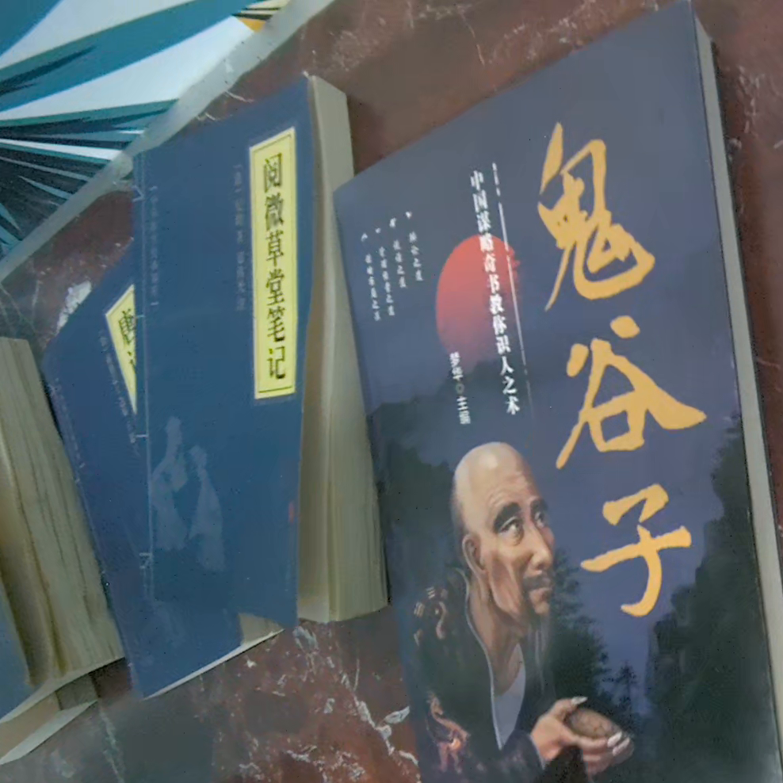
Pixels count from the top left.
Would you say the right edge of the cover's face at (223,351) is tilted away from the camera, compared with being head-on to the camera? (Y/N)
N
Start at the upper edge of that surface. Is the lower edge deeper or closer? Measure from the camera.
Closer
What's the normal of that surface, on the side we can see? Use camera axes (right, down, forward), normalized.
x=-0.82, y=-0.08, z=-0.57
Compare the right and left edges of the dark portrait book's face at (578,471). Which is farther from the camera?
Left
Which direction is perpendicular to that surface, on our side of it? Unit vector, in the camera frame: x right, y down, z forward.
x=-0.84, y=-0.01, z=-0.54
